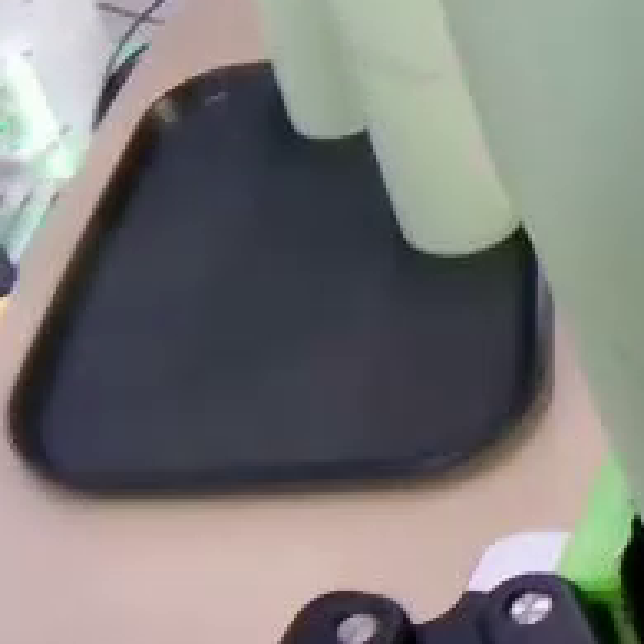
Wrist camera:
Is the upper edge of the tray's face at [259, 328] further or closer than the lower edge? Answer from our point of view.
Further.
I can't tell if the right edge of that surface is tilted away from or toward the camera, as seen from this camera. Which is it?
Toward the camera.
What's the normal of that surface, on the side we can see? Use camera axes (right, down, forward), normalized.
x=-0.26, y=-0.75, z=-0.60
